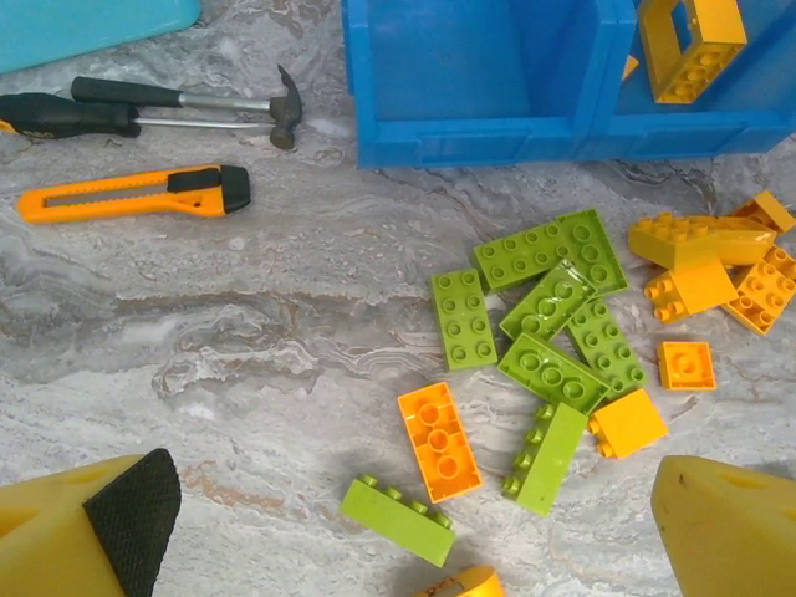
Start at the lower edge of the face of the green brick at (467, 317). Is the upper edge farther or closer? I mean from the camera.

farther

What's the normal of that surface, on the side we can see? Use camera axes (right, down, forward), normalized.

(0.03, -0.29, -0.96)

